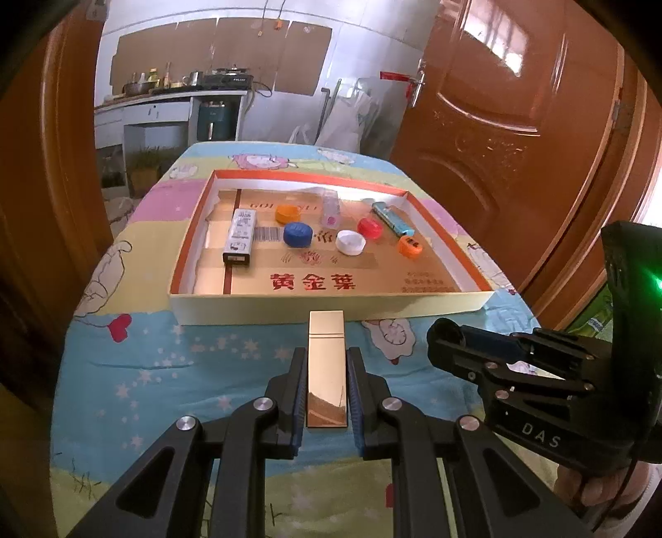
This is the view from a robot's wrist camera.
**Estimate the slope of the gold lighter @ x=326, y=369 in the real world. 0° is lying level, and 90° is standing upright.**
10°.

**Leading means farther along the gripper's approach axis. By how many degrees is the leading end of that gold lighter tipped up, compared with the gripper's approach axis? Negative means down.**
41

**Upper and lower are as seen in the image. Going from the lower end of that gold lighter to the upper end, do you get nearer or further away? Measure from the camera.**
Further away.

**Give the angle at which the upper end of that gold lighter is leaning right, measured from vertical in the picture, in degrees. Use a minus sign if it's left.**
-2

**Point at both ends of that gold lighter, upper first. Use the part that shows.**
x=324, y=311 and x=328, y=427

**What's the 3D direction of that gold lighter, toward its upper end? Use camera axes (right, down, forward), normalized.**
(-0.04, -0.79, 0.62)

